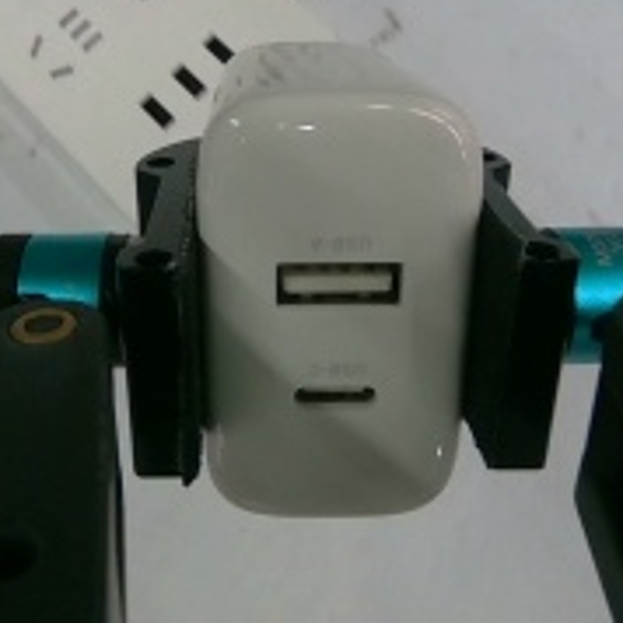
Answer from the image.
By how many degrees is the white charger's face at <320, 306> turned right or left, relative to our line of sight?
5° right
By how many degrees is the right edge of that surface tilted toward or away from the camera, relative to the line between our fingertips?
1° toward the camera
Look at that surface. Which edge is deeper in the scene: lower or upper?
The lower edge
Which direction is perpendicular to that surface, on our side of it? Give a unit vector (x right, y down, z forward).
x=0.07, y=0.38, z=-0.92
